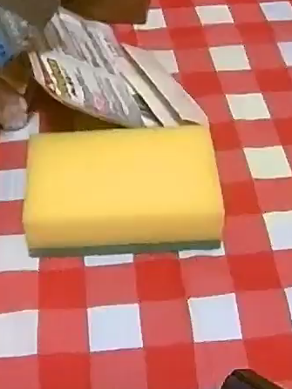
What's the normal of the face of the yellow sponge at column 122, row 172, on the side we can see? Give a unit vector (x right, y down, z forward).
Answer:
x=-0.01, y=-0.61, z=-0.79
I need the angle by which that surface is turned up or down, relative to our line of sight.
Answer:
Up by 40°
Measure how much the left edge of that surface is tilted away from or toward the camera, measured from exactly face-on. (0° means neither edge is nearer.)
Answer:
Away by 3°
